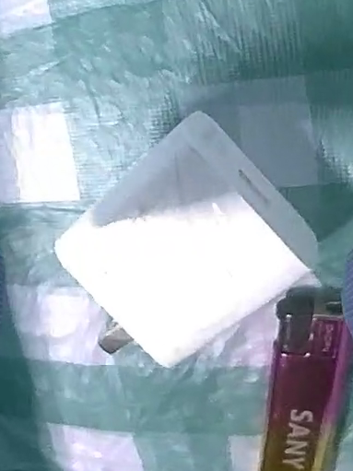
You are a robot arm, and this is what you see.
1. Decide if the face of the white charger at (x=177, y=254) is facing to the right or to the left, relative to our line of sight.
left
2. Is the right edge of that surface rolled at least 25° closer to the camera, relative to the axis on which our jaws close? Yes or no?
no
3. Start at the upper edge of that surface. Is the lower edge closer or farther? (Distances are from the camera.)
farther
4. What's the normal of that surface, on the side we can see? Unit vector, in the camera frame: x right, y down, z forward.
[-0.24, 0.36, -0.90]
